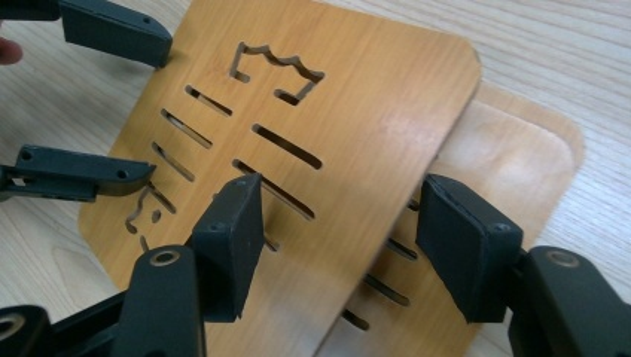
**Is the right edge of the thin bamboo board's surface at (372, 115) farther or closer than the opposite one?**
Closer

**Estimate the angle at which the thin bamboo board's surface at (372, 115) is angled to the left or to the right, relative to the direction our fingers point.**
Left by 28 degrees

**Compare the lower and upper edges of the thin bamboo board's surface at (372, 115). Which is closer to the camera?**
Lower

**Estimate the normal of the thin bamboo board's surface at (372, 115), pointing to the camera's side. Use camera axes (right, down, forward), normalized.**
x=-0.41, y=-0.19, z=-0.89

